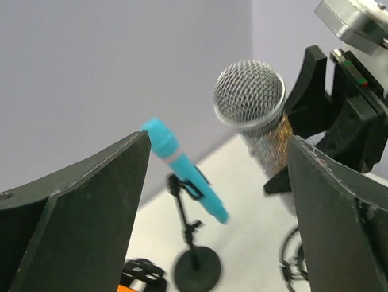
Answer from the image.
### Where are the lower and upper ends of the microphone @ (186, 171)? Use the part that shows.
(227, 221) and (146, 121)

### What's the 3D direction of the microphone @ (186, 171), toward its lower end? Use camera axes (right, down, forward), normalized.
[0.58, 0.74, 0.35]

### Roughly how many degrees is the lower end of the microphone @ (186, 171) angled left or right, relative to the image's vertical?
39 degrees right

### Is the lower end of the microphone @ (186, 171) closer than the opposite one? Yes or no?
no

